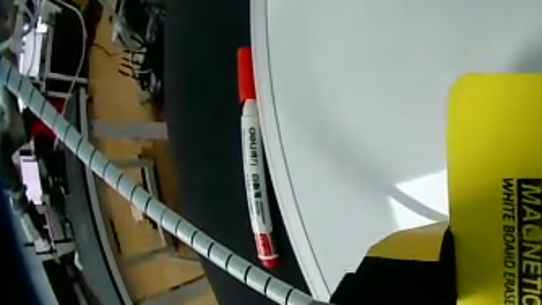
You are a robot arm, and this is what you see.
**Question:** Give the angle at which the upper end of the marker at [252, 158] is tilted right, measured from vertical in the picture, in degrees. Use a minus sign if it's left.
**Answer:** -6

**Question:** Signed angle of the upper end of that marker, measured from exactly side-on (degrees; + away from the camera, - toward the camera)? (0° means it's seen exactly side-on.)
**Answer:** -4

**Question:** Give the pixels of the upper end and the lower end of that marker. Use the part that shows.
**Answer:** [249, 47] and [273, 266]

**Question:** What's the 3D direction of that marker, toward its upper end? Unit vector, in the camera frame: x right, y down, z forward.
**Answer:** x=-0.07, y=-1.00, z=-0.06

